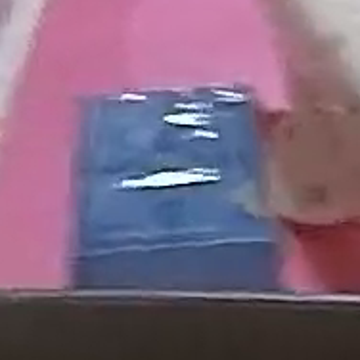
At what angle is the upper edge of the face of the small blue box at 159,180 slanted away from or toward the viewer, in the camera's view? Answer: 49° away from the viewer
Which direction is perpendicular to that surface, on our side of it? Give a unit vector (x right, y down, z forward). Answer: x=-0.08, y=-0.75, z=-0.66
